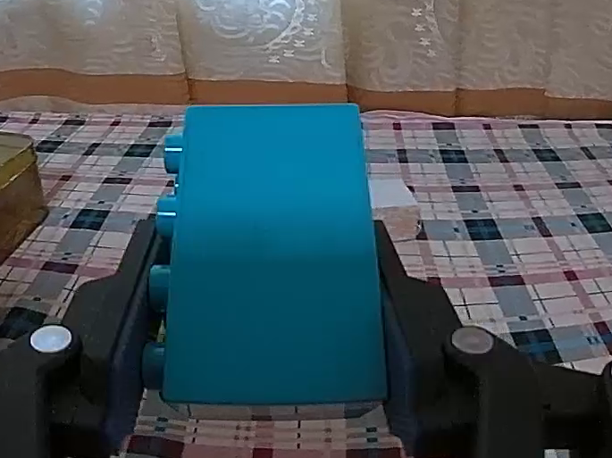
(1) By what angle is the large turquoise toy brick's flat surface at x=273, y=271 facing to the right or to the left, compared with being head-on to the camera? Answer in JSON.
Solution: {"direction": "right", "degrees": 2}
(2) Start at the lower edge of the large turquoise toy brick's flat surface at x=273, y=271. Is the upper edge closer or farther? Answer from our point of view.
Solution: farther
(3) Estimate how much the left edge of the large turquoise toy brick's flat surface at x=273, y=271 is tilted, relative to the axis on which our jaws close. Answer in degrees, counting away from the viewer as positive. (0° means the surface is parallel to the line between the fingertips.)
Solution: 0
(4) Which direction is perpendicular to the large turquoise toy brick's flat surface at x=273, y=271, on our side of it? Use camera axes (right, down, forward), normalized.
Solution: (0.07, -0.46, -0.89)
